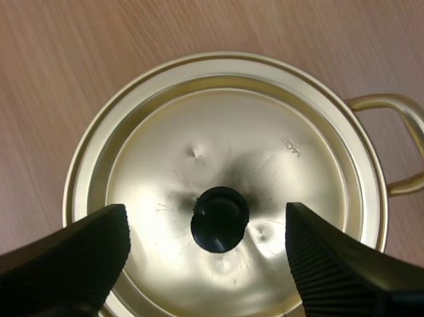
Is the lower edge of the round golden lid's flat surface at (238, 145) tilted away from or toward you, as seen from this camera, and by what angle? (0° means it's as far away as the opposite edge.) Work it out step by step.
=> Normal (right, down, forward): (-0.15, 0.04, -0.99)
Result: 0 deg
